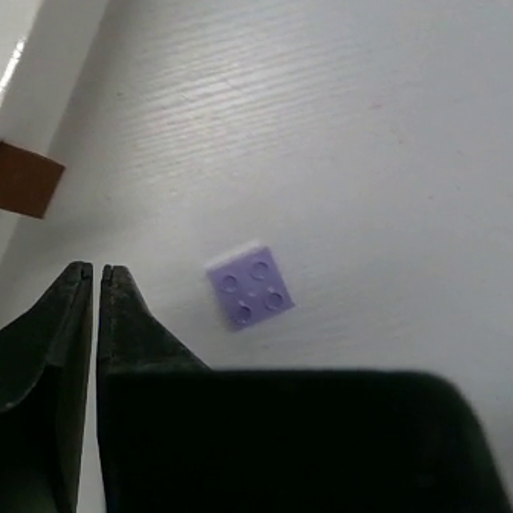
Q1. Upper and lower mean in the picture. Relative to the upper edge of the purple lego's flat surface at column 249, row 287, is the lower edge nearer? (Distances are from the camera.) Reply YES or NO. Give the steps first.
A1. Normal (right, down, forward): x=0.08, y=0.11, z=-0.99
Result: NO

